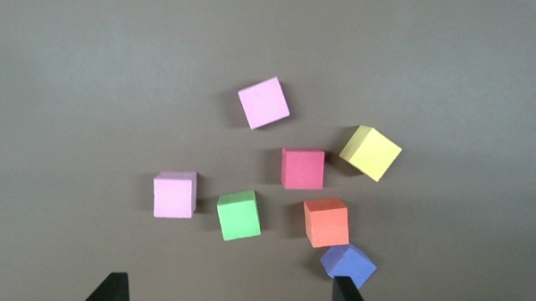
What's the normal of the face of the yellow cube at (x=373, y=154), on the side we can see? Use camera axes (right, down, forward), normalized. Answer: x=0.05, y=0.12, z=-0.99
